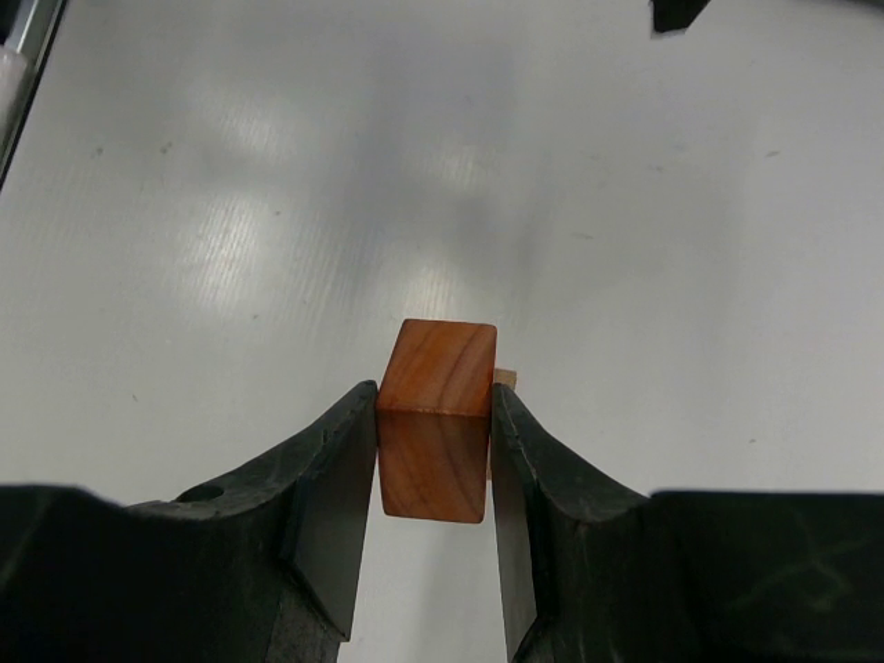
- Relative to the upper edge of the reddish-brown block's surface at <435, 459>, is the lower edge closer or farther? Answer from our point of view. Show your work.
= Normal (right, down, forward): [-0.09, 0.53, -0.84]
Result: Farther
